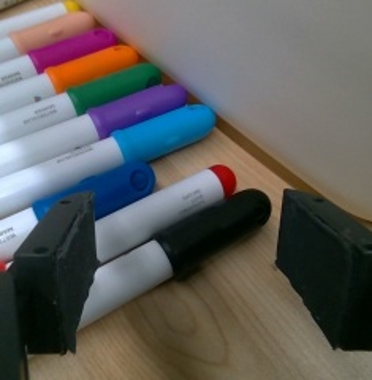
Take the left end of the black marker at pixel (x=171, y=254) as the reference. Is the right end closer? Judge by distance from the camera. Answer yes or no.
No

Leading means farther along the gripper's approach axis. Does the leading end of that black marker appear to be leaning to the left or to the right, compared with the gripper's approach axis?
To the right

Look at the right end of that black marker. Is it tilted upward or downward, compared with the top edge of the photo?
Upward

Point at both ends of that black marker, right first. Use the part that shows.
(x=268, y=199) and (x=71, y=310)

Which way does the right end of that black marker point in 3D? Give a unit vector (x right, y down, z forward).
[0.84, -0.44, 0.31]

